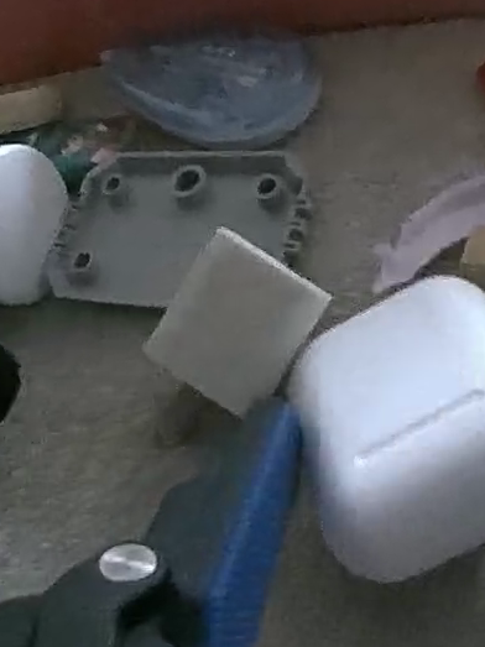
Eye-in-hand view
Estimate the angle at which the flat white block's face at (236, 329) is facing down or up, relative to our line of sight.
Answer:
0°
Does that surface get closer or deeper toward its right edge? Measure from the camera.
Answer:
closer
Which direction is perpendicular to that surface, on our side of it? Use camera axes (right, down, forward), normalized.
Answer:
x=-0.26, y=0.00, z=-0.96
